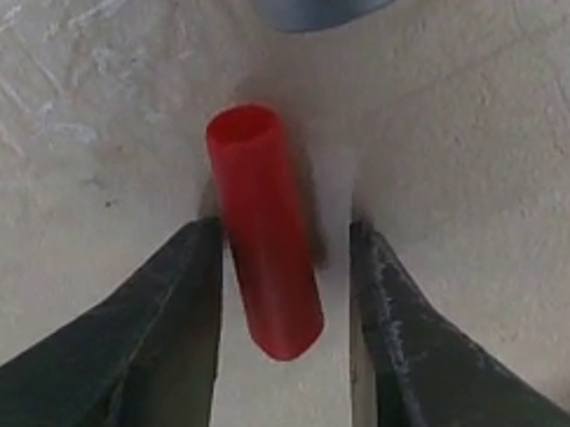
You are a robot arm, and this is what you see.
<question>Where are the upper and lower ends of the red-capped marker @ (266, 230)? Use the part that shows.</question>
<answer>(238, 106) and (295, 358)</answer>
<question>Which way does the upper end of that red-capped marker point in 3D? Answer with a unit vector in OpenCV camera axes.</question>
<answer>[-0.16, -0.76, -0.63]</answer>
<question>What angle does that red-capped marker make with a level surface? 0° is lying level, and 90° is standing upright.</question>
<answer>0 degrees</answer>
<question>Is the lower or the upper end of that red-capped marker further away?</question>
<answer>lower</answer>
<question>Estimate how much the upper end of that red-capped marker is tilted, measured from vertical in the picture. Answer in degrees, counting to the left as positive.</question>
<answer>13</answer>
